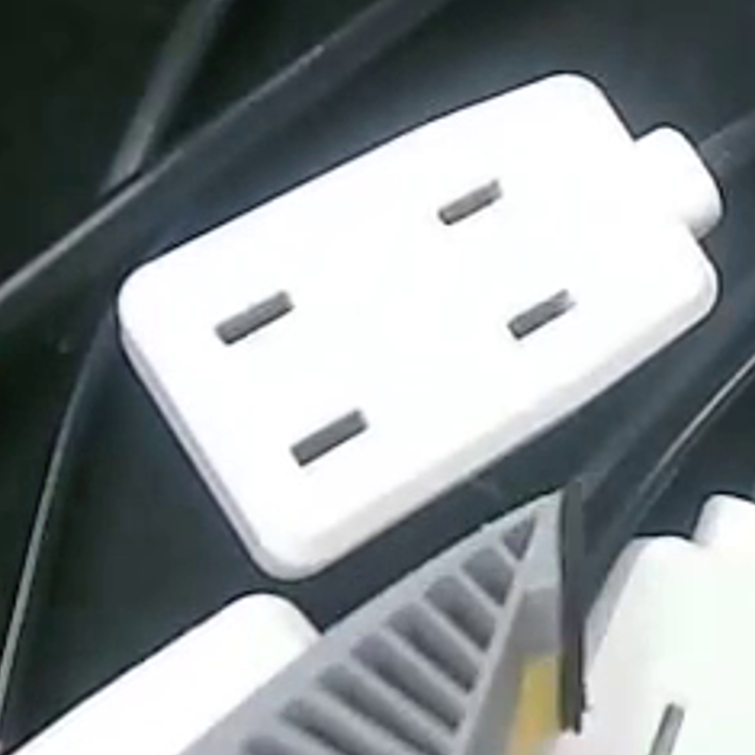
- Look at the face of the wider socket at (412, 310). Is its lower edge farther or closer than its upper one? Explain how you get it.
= Normal (right, down, forward): (0.08, -0.21, -0.98)
Result: Closer.
